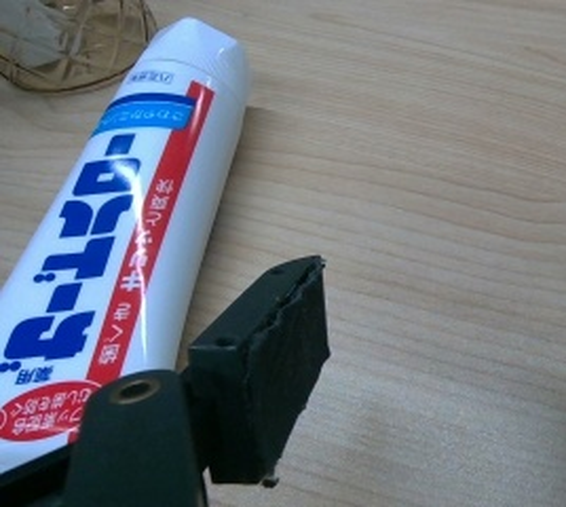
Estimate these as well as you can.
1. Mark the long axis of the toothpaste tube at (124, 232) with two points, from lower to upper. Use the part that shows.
(16, 476) and (213, 28)
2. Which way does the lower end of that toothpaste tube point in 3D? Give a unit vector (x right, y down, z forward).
[-0.22, 0.90, -0.38]
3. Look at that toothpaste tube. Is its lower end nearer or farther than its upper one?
nearer
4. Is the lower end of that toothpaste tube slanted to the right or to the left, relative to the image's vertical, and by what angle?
to the left by 24°
